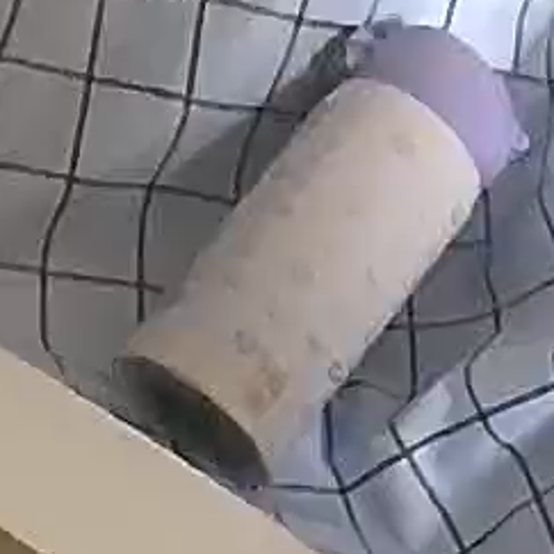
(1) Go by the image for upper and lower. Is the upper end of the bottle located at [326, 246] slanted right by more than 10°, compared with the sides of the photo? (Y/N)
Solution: Y
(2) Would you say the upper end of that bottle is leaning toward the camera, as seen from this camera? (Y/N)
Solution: N
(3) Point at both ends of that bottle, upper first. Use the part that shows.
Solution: [464, 41] and [182, 455]
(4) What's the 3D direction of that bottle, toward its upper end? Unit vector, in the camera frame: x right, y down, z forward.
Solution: [0.51, -0.73, 0.45]
